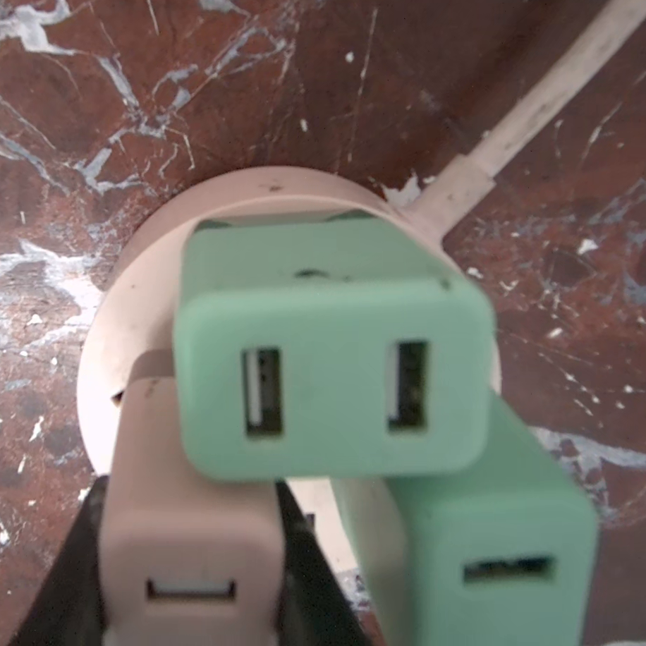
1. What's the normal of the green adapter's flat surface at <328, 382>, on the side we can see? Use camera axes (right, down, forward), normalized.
(0.20, 0.39, -0.90)
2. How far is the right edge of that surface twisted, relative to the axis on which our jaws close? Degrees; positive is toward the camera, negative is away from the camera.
5
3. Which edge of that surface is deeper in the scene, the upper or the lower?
The lower edge.
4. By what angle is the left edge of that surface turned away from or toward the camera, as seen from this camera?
13 degrees toward the camera.
